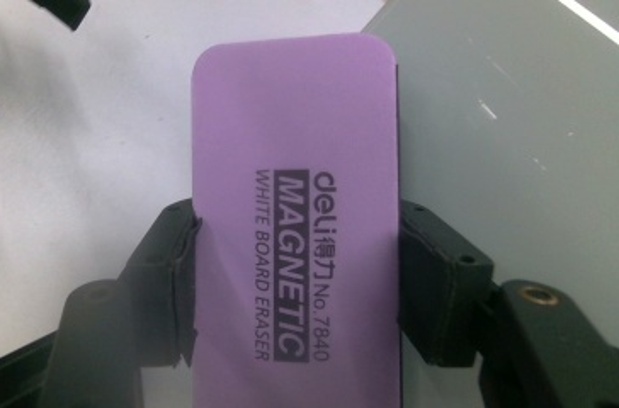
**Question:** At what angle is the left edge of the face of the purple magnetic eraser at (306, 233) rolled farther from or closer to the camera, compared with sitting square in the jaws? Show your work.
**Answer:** Normal (right, down, forward): [-0.01, -0.02, -1.00]
Line between the fingertips: [0.99, 0.01, 0.15]
Result: 9° farther

